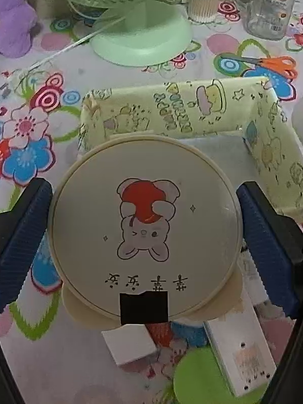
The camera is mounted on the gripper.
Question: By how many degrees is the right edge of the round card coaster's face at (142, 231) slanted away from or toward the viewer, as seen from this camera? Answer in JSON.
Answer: {"direction": "toward", "degrees": 3}

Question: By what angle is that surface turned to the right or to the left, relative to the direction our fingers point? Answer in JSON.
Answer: {"direction": "left", "degrees": 4}

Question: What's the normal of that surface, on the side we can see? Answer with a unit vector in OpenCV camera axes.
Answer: (-0.01, -0.05, -1.00)

